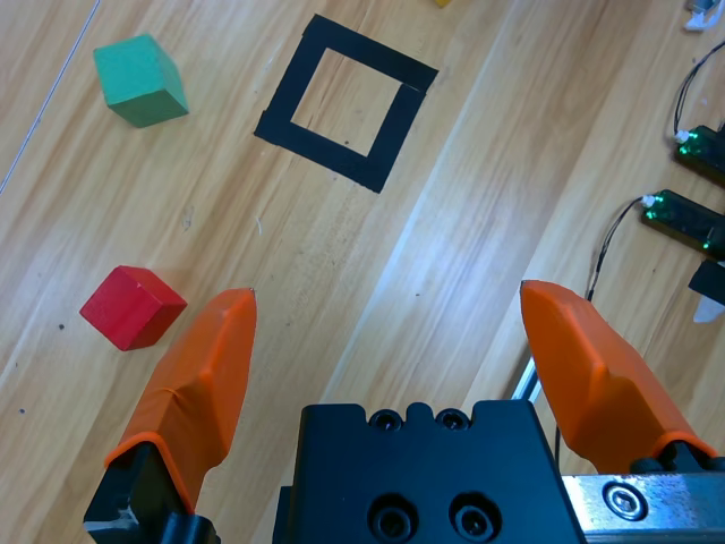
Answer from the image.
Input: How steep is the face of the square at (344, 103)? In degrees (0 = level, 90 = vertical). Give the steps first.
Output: Normal (right, down, forward): (-0.02, -0.05, -1.00)
Up: (-0.02, -0.06, -1.00)
Result: 0 degrees
